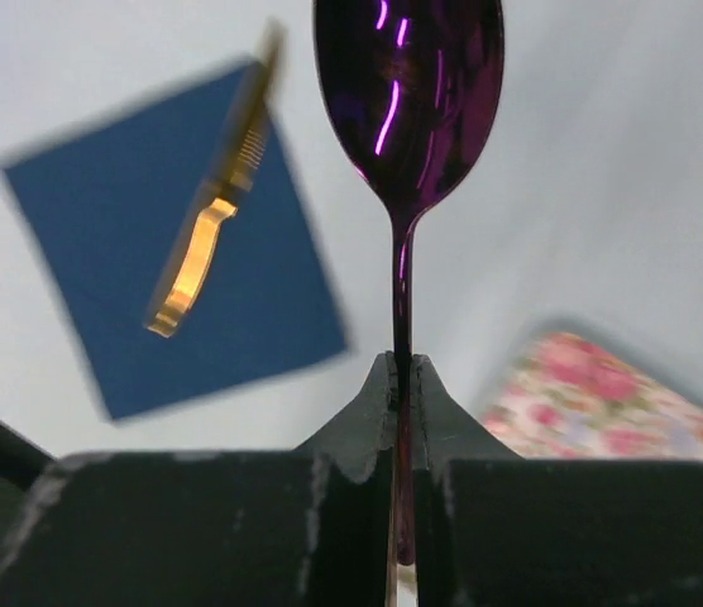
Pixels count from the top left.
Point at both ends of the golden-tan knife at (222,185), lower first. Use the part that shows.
(162,336) and (286,28)

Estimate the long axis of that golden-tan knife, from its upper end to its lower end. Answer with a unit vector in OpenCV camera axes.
(-0.43, 0.86, 0.29)

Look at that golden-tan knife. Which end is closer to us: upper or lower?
The upper end.

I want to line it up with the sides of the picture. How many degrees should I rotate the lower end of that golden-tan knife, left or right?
Turn it 22° right.

